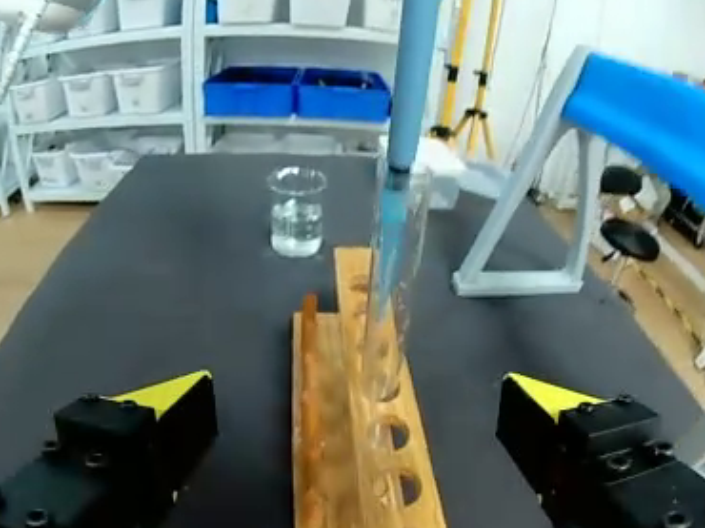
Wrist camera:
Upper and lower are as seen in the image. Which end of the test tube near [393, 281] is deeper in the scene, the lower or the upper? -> the lower end
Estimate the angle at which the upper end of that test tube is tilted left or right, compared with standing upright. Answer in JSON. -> {"direction": "left", "degrees": 2}
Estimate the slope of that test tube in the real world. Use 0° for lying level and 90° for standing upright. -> 88°
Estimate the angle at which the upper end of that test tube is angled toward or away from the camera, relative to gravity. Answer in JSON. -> {"direction": "toward", "degrees": 1}
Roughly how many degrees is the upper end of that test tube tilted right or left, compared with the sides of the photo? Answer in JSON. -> {"direction": "right", "degrees": 8}
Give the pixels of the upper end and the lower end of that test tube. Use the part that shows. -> [408, 159] and [376, 401]
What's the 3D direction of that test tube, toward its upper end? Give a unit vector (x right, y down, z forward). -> (0.04, -0.80, -0.60)
